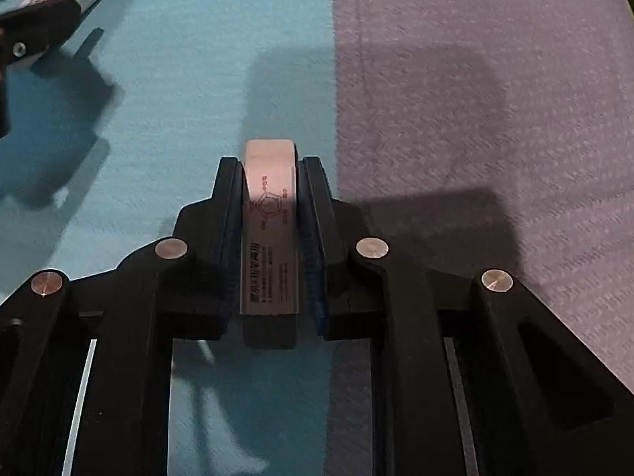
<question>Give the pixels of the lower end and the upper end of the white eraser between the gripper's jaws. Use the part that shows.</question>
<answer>(275,348) and (268,139)</answer>
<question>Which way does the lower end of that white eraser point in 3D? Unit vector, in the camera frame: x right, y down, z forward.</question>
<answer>(0.08, 0.97, -0.21)</answer>
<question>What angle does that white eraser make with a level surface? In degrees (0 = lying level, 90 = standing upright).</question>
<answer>6 degrees.</answer>
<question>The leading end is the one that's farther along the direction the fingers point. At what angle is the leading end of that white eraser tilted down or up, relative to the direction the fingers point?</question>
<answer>38 degrees up.</answer>
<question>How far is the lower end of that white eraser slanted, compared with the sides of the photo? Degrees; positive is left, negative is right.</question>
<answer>-2</answer>
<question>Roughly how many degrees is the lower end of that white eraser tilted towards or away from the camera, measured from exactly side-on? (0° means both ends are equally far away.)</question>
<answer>13 degrees towards the camera.</answer>
